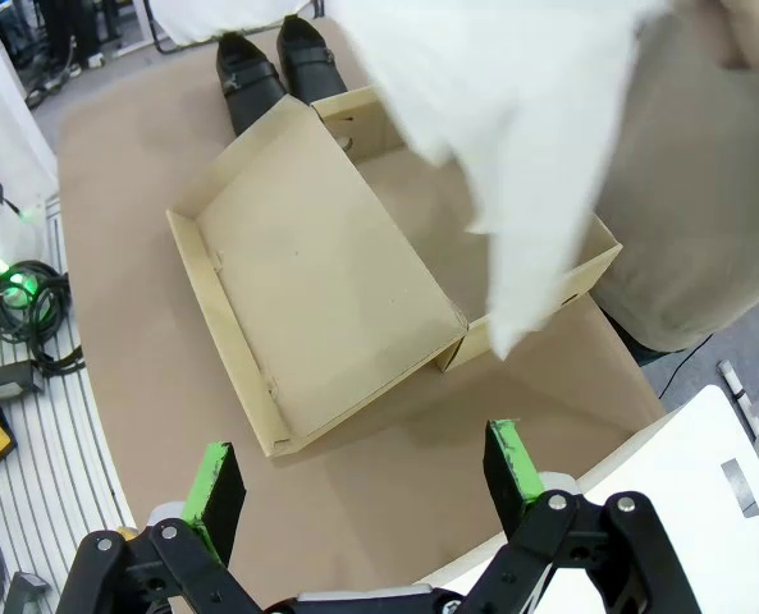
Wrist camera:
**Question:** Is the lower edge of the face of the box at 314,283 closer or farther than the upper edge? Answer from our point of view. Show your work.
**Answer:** Normal (right, down, forward): x=-0.46, y=-0.14, z=-0.88
Result: Closer

